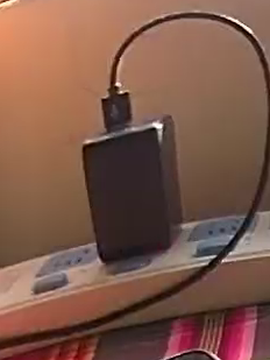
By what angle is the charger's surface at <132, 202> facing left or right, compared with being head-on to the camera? 8 degrees left.
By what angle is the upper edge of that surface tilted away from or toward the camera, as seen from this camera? 17 degrees toward.
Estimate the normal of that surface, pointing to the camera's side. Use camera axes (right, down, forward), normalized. x=-0.13, y=0.26, z=-0.96
